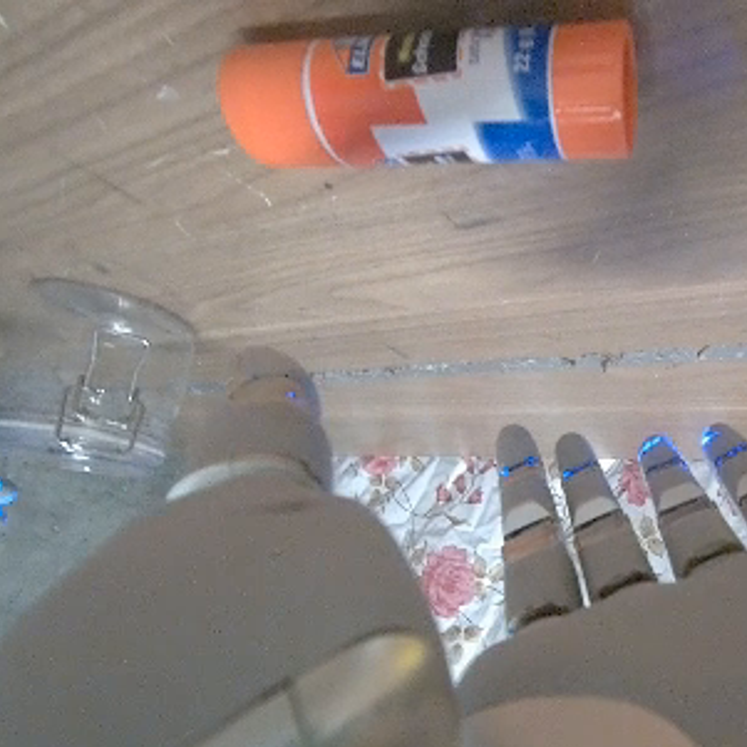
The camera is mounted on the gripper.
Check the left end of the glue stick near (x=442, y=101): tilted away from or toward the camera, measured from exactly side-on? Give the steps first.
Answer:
Ends: left (x=222, y=112); right (x=633, y=91)
Axis, right to left (right, down, forward): [-0.84, -0.01, 0.54]
Result: away
